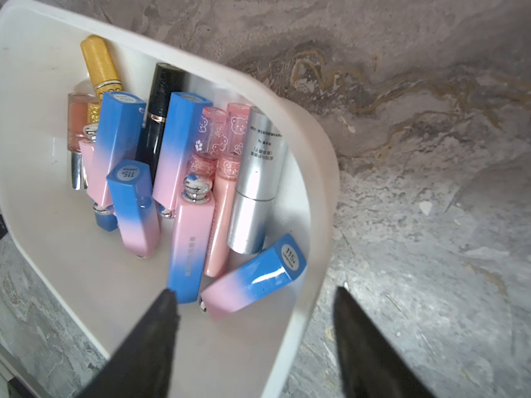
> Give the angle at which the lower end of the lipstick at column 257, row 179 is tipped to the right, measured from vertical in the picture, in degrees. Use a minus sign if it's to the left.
-10
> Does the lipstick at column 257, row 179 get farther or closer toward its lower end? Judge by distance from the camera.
Farther
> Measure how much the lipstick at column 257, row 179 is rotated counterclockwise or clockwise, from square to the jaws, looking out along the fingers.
10° clockwise
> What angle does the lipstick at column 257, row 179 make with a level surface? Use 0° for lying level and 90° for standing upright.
2°
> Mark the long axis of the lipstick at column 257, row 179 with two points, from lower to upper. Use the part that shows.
column 244, row 254 and column 270, row 109
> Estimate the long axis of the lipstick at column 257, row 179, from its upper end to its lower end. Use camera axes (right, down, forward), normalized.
[-0.18, 0.88, 0.44]
